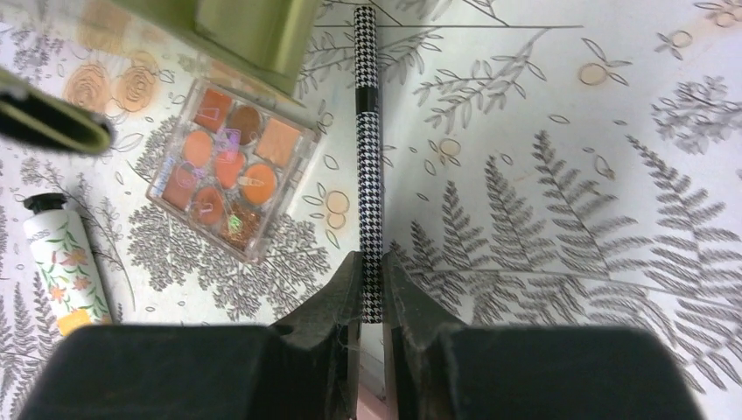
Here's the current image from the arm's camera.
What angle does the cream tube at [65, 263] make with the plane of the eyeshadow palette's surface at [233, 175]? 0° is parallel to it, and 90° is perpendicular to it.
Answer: 7 degrees
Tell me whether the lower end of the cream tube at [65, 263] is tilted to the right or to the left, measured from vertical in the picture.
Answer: Right
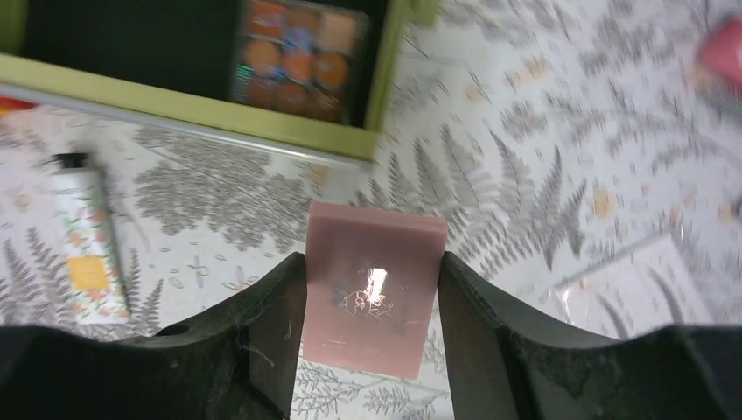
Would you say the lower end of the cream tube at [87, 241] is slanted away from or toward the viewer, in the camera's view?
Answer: Away
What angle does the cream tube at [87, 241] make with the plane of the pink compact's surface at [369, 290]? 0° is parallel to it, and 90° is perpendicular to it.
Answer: 7 degrees
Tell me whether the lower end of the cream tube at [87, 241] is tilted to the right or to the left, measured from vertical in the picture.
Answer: Right
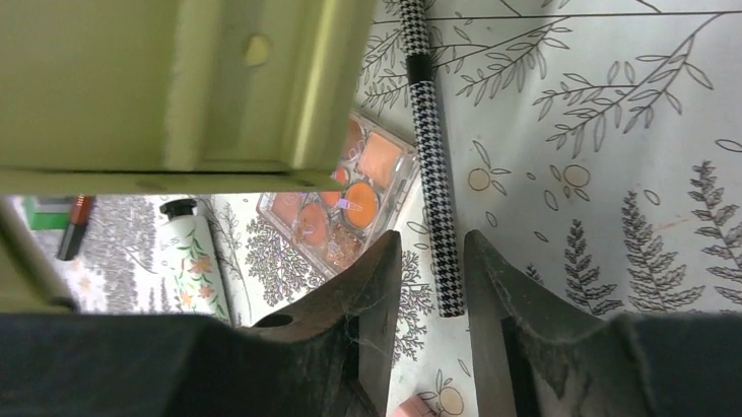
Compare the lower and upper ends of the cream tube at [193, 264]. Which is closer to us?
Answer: Lower
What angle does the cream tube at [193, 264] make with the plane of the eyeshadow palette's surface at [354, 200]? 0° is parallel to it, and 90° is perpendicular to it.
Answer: 3 degrees
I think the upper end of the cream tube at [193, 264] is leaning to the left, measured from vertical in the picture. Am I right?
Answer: Yes
